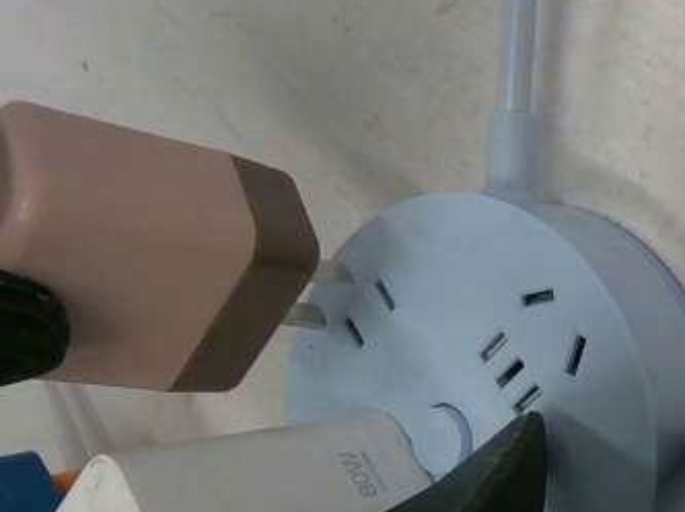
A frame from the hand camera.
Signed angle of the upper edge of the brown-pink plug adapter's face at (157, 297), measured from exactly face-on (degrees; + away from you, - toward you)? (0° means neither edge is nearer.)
-44
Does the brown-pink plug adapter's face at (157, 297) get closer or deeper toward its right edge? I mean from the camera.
Deeper
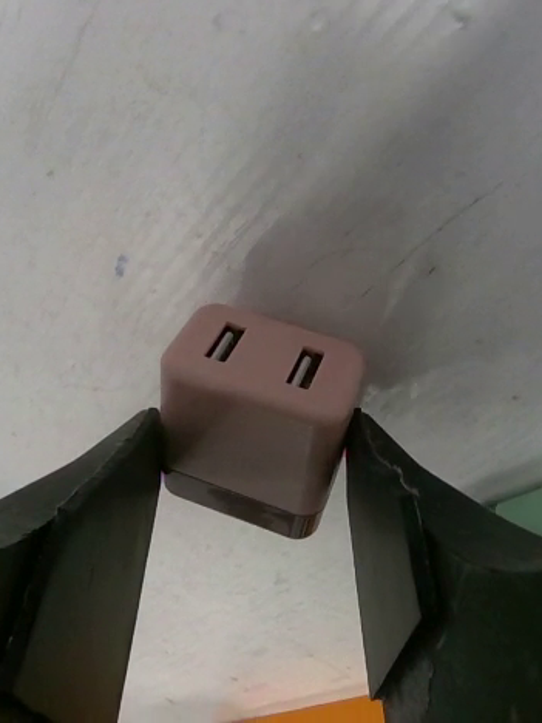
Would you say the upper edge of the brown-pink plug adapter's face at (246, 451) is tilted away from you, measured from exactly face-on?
No
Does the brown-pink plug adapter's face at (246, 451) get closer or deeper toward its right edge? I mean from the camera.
Closer
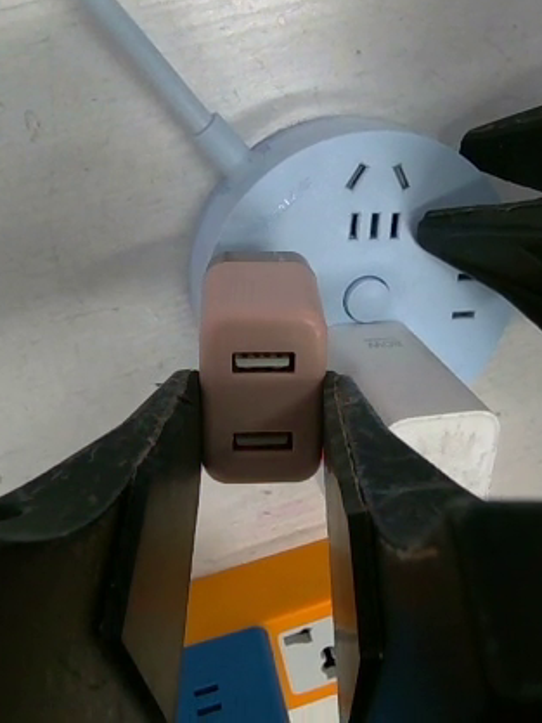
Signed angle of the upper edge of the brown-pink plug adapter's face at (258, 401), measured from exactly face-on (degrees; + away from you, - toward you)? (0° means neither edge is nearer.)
-27
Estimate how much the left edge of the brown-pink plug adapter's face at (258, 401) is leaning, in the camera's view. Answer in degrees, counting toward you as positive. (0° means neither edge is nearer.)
1
